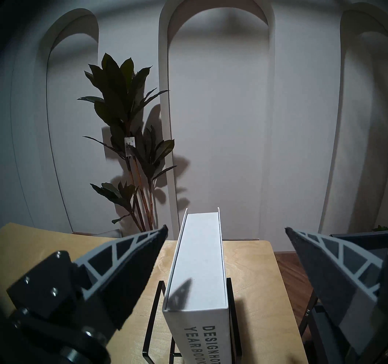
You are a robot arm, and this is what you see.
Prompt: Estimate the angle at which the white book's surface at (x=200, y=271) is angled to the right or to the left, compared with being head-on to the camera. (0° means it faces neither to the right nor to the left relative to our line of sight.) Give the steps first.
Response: Normal (right, down, forward): (-0.06, -0.96, -0.28)
Result: left by 7°

